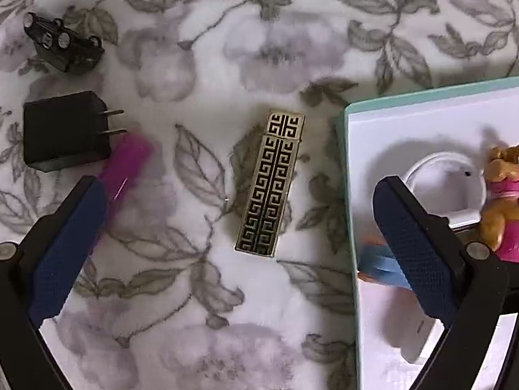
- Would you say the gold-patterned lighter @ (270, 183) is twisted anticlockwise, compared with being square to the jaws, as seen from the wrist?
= Nope
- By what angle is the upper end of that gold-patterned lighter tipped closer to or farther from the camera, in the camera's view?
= 6° farther
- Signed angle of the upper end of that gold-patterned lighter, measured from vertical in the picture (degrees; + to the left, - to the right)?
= -14
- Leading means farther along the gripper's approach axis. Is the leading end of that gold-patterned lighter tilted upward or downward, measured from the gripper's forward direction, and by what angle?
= 54° up
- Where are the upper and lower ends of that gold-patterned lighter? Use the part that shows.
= (287, 111) and (252, 254)
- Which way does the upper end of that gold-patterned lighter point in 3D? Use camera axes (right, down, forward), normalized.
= [0.23, -0.97, 0.06]
